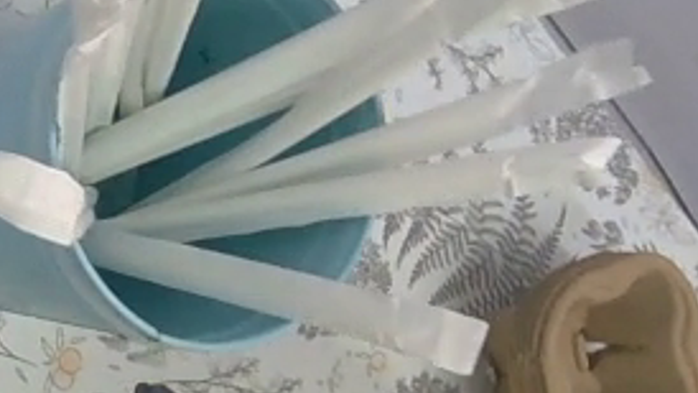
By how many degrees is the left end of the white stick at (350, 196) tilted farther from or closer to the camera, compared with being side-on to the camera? Farther by 23 degrees.
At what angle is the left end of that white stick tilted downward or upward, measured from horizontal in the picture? Down by 8 degrees.
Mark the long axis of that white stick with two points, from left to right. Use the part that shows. (117, 230) and (619, 157)
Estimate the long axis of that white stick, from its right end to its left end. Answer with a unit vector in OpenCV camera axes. x=-0.92, y=0.13, z=0.37
